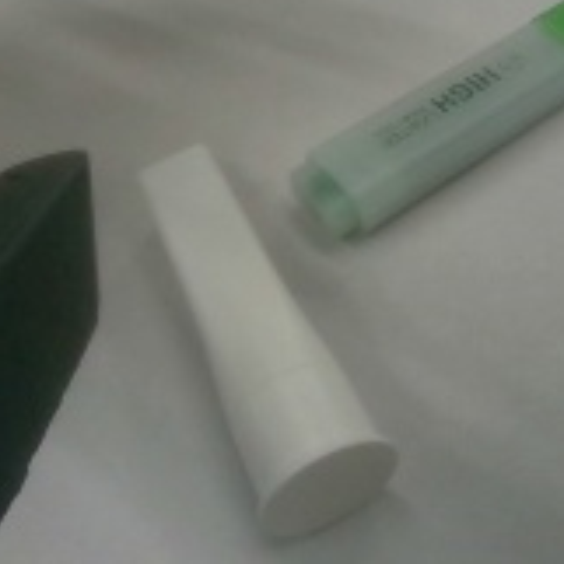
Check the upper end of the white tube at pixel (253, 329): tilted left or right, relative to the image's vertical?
Left
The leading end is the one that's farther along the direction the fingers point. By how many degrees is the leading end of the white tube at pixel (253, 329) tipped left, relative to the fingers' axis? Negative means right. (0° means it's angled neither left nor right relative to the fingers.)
24
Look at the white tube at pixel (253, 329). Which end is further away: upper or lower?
The upper end
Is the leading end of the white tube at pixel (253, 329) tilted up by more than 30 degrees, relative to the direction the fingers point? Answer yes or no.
No
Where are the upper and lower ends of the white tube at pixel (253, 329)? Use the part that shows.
(171, 155) and (342, 518)
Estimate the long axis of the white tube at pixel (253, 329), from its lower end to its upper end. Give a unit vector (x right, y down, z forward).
(-0.38, -0.69, 0.62)
